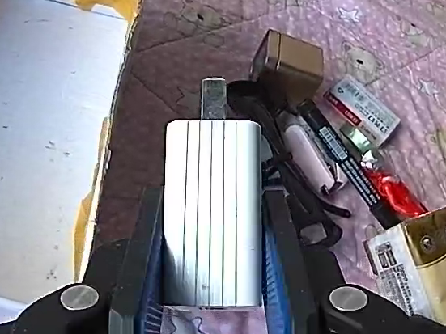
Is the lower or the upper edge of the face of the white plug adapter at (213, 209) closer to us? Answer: lower
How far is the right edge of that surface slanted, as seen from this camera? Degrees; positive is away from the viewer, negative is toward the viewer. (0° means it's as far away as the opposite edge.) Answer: -2
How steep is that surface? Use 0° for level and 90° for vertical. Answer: 27 degrees
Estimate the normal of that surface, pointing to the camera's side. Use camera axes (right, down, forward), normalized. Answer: (-0.01, -0.25, -0.97)
